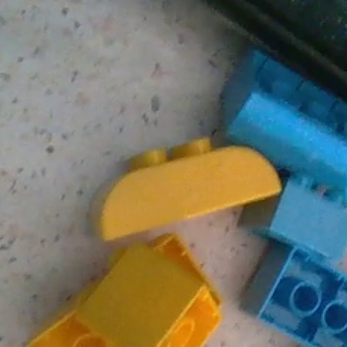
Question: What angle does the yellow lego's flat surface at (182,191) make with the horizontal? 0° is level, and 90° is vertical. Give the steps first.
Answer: Normal (right, down, forward): x=0.25, y=-0.06, z=-0.97
Up: x=0.26, y=-0.04, z=-0.97
Result: 1 deg

